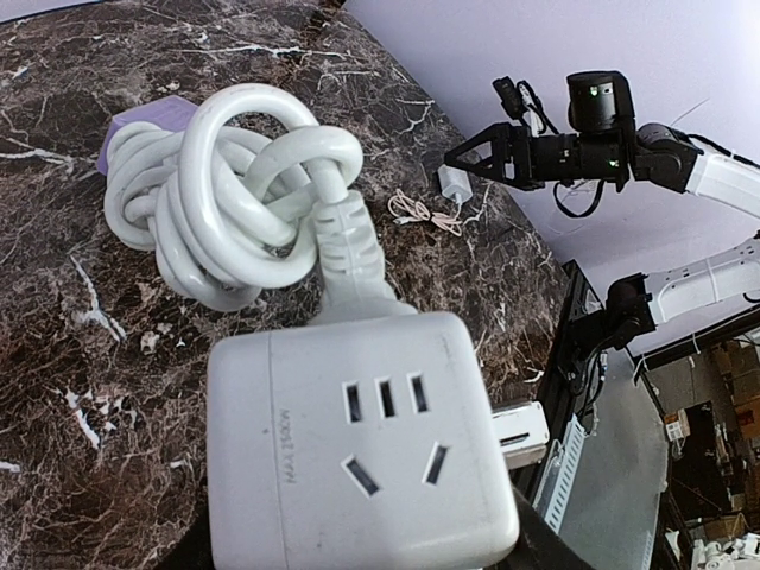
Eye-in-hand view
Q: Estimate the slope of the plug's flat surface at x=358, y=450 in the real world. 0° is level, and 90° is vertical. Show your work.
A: Normal (right, down, forward): [0.05, -0.57, -0.82]
Up: [0.60, -0.40, -0.69]
Result: 34 degrees
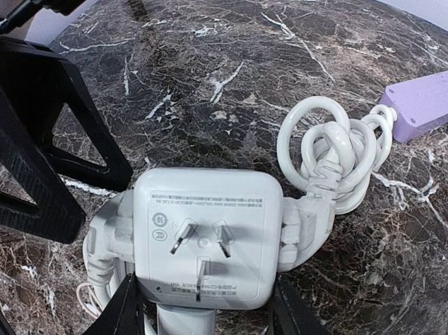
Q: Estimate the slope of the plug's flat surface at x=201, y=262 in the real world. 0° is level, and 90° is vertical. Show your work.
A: Normal (right, down, forward): [0.00, -0.01, -1.00]
Up: [-0.14, -0.43, -0.89]
Result: 26 degrees
